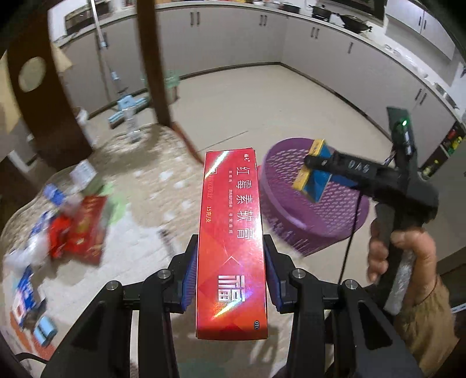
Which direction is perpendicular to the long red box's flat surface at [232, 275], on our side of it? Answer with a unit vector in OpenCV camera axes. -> x=-0.07, y=-0.57, z=-0.82
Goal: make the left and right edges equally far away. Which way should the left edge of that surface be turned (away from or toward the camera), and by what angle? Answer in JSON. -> {"turn": "toward", "degrees": 4}
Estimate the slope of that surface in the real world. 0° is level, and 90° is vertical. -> 9 degrees.
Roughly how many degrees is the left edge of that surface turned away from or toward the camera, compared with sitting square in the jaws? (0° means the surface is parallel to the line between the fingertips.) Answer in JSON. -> {"direction": "away", "degrees": 5}
